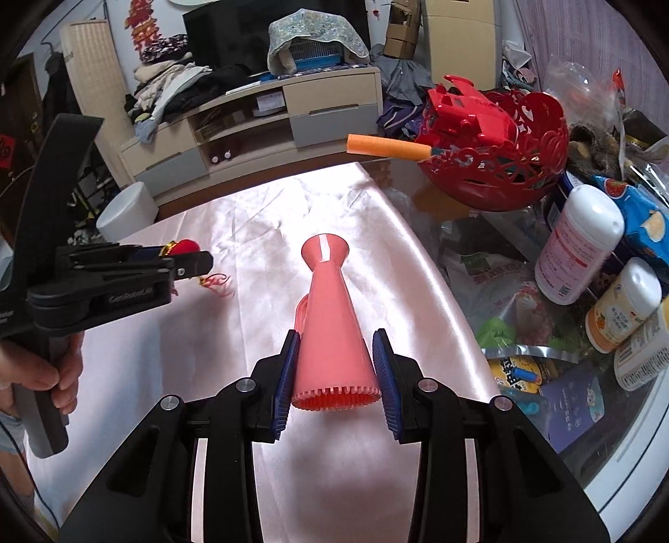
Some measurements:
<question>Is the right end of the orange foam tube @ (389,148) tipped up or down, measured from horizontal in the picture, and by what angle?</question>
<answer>8 degrees down</answer>
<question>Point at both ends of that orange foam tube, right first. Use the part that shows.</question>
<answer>(431,155) and (347,143)</answer>
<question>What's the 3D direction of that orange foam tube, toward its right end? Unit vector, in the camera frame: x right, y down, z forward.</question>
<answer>x=1.00, y=0.08, z=-0.02</answer>
